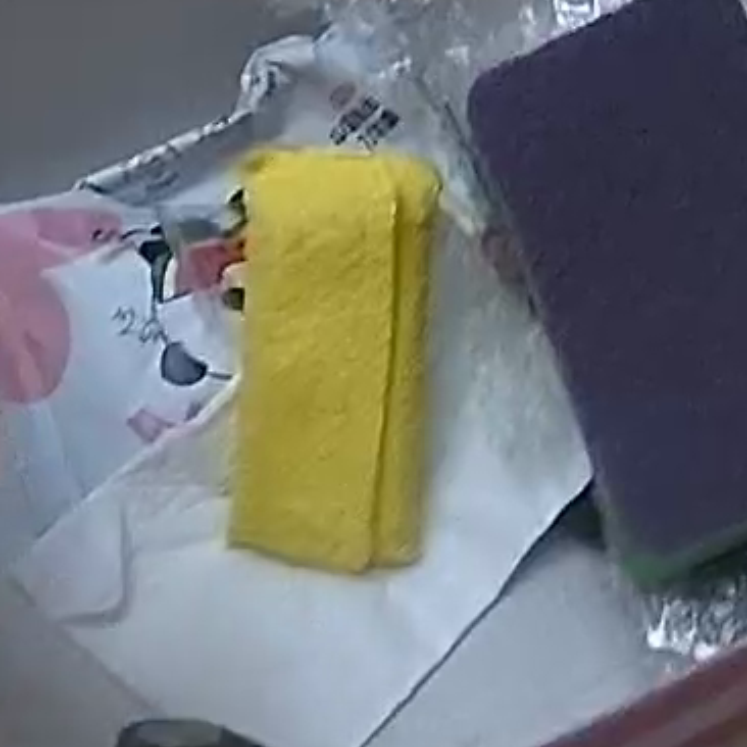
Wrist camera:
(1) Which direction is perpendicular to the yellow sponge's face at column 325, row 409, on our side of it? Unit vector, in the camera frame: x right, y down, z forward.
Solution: x=-0.14, y=0.35, z=-0.92
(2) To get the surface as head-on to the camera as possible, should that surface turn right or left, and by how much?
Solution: turn it 11 degrees right
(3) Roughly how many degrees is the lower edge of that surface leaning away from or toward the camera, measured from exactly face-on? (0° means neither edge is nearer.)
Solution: 22 degrees away from the camera
